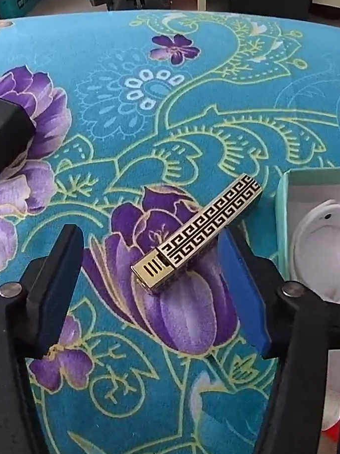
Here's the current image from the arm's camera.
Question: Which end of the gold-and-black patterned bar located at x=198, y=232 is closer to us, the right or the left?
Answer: left

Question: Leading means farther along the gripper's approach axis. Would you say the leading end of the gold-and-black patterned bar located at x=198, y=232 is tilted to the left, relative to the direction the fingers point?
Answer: no

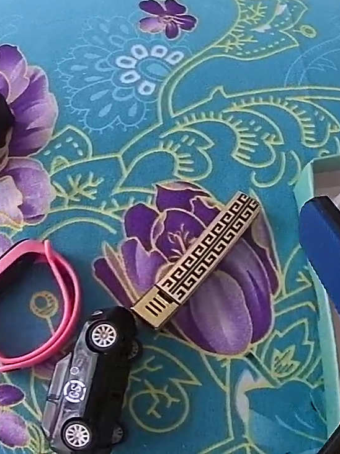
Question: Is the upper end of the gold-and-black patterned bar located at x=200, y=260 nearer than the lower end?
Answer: no

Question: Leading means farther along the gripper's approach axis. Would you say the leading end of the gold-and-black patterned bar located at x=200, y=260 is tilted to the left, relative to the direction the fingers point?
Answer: no

